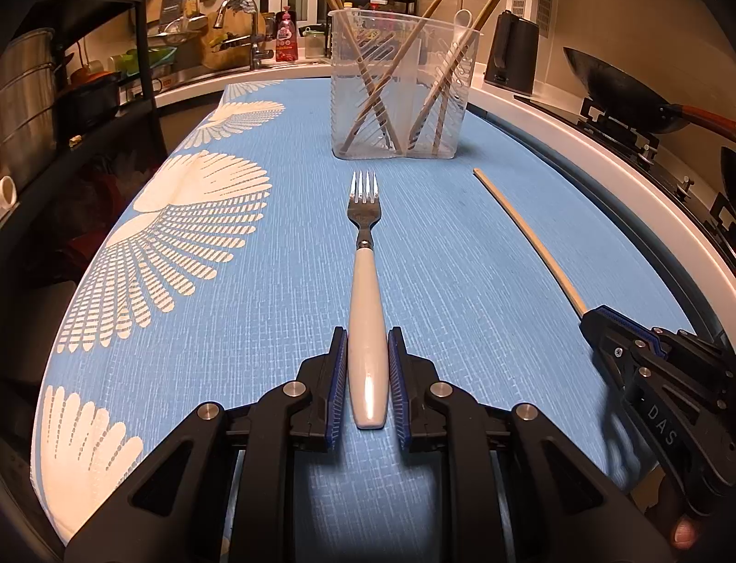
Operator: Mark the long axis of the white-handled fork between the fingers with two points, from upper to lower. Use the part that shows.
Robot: (363, 171) and (368, 428)
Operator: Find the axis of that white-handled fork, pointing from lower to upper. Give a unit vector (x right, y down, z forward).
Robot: (-0.02, -0.70, 0.72)
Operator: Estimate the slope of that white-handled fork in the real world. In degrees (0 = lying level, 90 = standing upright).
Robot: 4 deg.
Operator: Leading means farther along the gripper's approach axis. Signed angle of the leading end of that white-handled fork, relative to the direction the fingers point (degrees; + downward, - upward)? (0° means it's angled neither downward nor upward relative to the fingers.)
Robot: -26
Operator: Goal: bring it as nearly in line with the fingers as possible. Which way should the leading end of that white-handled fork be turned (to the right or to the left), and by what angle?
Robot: Turn it to the right by 1 deg.
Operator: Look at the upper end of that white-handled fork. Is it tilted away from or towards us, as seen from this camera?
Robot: Away from us.
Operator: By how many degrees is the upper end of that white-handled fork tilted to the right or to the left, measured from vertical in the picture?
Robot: To the left by 1 deg.
